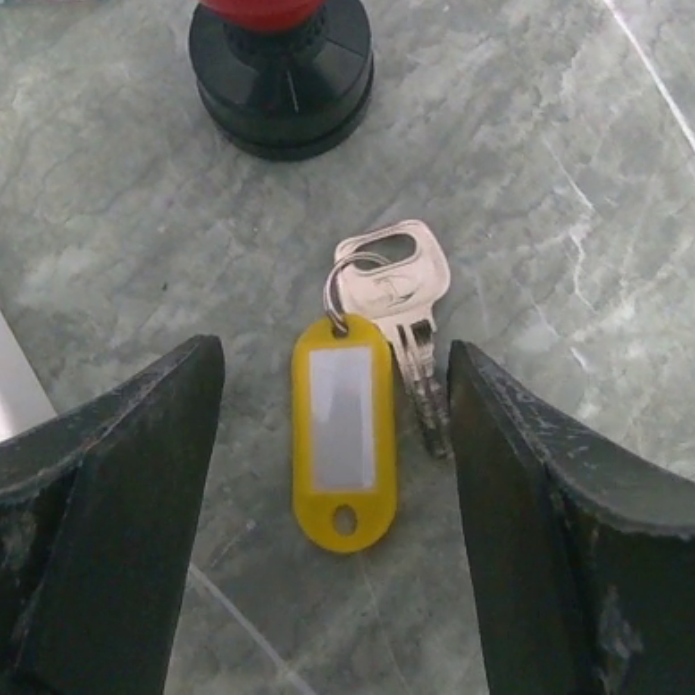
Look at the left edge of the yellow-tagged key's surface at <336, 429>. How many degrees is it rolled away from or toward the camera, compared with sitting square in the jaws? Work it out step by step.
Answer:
Normal (right, down, forward): (-0.13, -0.21, -0.97)
Line between the fingertips: (1.00, 0.00, -0.04)
Result: 5° away
